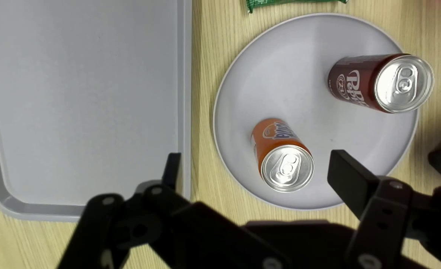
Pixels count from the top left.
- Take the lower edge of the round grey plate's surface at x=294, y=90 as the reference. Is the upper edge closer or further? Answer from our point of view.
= closer
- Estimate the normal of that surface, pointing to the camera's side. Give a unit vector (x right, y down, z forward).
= (0.03, 0.29, -0.96)
